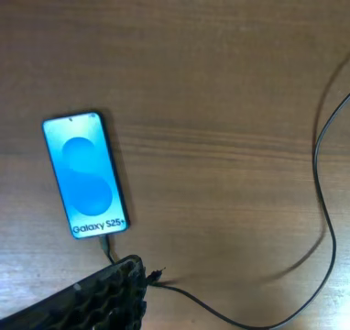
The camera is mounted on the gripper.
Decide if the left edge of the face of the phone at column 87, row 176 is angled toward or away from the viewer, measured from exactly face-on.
away from the viewer
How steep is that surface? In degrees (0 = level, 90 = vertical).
2°
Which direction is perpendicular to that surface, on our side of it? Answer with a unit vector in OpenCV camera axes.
x=-0.33, y=0.11, z=-0.94
